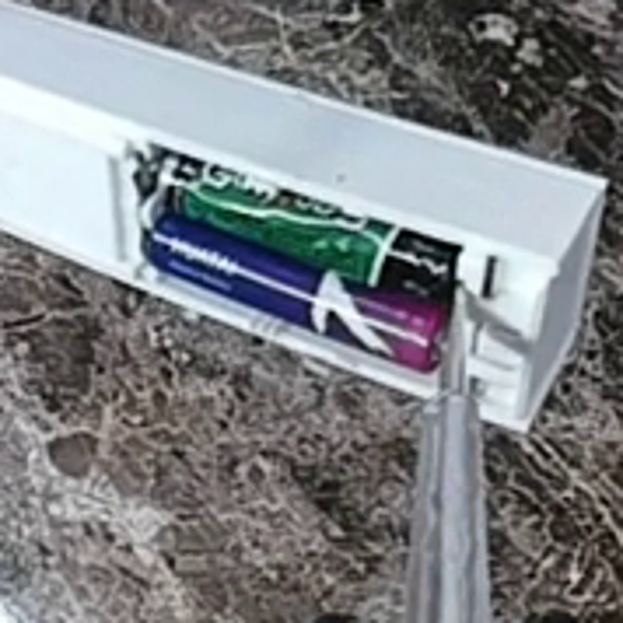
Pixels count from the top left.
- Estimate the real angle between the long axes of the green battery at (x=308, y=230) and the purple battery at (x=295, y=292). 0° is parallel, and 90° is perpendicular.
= 1°.
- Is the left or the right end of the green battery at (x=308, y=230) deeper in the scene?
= The left end.
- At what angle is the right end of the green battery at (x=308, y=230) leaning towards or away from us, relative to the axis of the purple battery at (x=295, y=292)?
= 0°.
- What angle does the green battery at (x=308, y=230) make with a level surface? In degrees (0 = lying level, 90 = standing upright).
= 4°.
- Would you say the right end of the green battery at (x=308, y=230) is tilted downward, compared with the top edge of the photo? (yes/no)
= Yes.
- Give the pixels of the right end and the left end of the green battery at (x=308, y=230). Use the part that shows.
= (x=455, y=280) and (x=162, y=177)
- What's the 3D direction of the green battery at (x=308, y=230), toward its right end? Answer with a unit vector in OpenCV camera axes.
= x=0.89, y=0.33, z=-0.33
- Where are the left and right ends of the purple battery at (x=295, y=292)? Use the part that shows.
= (x=148, y=233) and (x=443, y=347)
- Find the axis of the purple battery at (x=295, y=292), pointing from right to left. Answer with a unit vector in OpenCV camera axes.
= x=-0.88, y=-0.34, z=0.33
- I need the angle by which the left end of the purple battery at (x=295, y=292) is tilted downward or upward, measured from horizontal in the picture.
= Upward by 21°.
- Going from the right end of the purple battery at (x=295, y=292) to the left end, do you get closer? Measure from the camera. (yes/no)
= No.
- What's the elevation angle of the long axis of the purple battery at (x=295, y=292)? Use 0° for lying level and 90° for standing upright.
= 4°.
